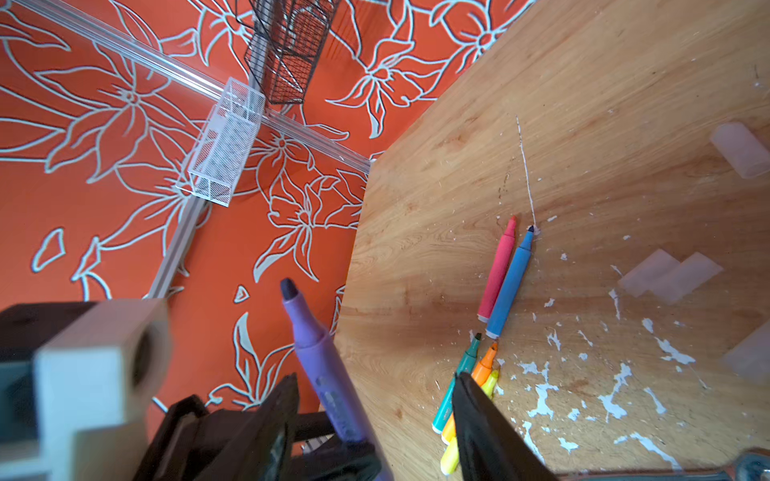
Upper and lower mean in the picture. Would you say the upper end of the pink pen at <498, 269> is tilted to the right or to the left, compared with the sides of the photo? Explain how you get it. Ends: upper <515, 216>; lower <482, 321>
Result: right
